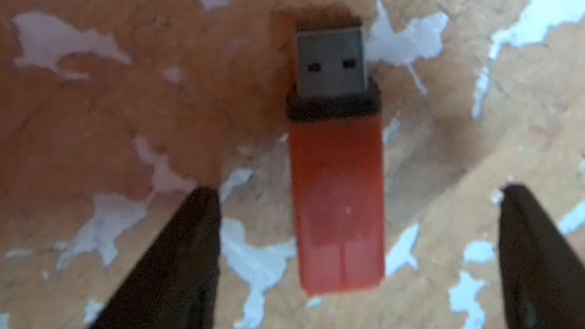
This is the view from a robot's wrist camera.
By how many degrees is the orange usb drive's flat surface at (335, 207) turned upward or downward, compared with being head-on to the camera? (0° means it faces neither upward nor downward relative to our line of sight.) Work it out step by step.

Normal (right, down, forward): [0.03, 0.62, -0.79]
Result: 42° down

